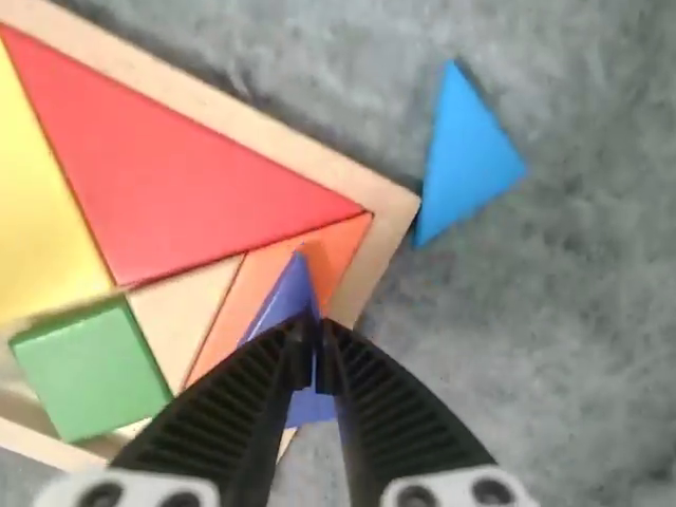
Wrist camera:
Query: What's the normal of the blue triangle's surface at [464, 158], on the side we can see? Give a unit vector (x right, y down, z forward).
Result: [-0.03, 0.26, -0.97]
